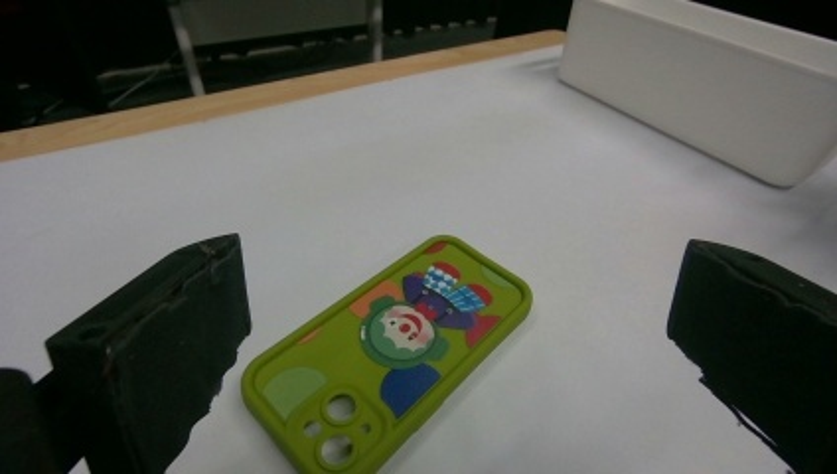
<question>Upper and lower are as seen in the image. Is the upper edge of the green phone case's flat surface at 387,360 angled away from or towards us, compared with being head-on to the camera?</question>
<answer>Away</answer>
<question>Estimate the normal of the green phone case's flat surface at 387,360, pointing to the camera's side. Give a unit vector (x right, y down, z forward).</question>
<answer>x=0.07, y=-0.73, z=-0.68</answer>
